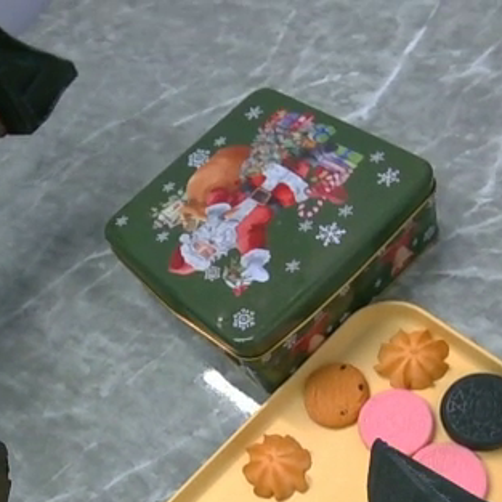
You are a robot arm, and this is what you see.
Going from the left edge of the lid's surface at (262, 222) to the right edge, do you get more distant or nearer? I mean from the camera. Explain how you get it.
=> Normal (right, down, forward): [-0.28, -0.60, -0.74]
Result: nearer
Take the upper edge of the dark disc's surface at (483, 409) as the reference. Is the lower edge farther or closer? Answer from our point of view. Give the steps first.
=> Normal (right, down, forward): [-0.33, -0.56, -0.76]
Result: closer
